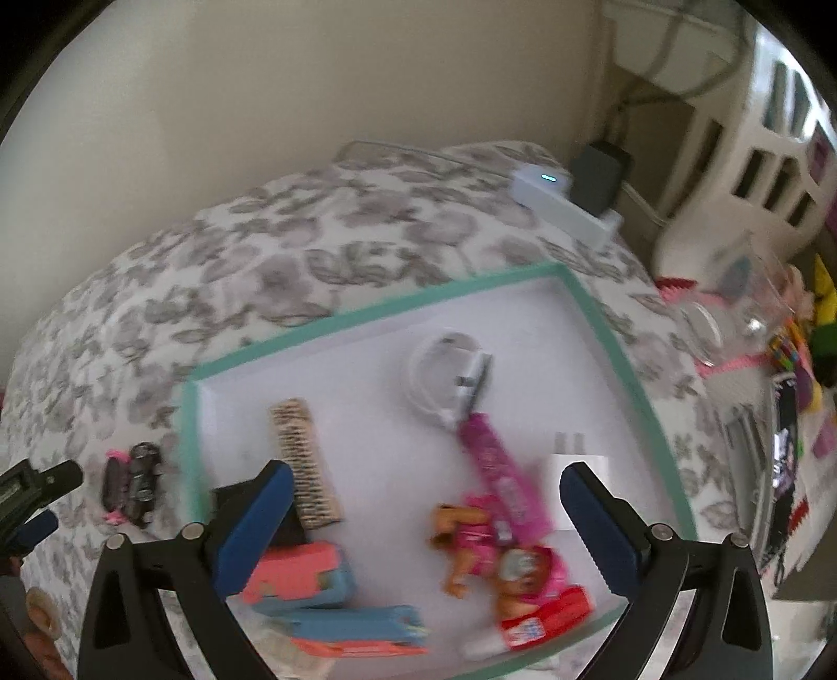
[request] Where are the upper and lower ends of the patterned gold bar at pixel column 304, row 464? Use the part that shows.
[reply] column 286, row 399 and column 326, row 527
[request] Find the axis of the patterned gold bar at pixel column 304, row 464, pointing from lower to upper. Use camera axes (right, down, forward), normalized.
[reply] (-0.39, -0.79, 0.48)
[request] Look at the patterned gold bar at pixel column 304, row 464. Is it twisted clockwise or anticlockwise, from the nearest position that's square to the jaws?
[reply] anticlockwise
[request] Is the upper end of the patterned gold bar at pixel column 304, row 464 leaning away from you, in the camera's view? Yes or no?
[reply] yes
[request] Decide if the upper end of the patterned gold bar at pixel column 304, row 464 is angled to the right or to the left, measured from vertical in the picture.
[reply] left
